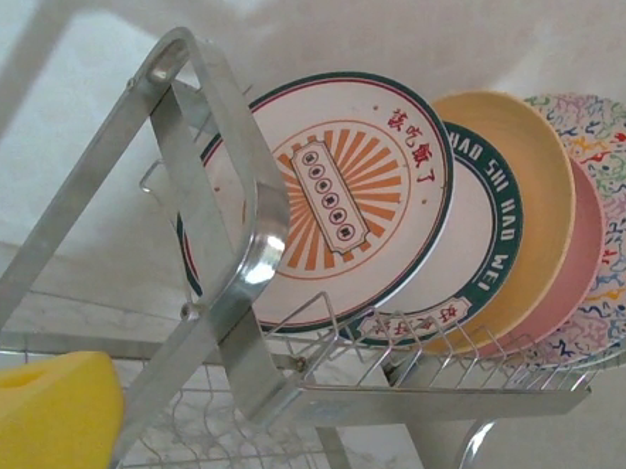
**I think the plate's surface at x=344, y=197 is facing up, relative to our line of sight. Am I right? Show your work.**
Normal (right, down, forward): (-0.40, -0.42, -0.82)
Result: Yes

